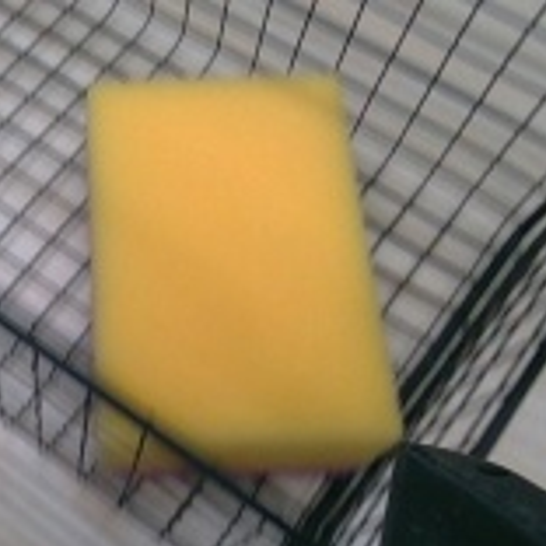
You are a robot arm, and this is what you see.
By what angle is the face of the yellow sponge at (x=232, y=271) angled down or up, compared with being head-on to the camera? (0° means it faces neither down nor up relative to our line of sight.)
Up by 30 degrees
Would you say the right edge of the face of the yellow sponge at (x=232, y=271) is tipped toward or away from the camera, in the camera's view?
Away from the camera
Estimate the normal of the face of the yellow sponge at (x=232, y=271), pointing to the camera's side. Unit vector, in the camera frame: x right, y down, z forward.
[0.24, -0.49, -0.84]
